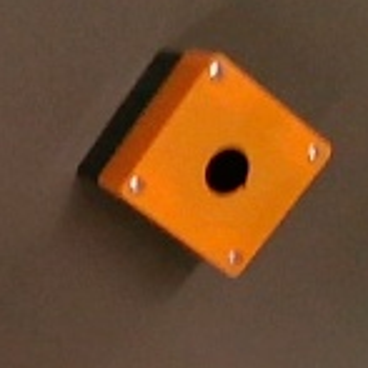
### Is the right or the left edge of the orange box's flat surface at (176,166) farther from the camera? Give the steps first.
Normal (right, down, forward): [0.40, 0.18, -0.90]
Result: the right edge

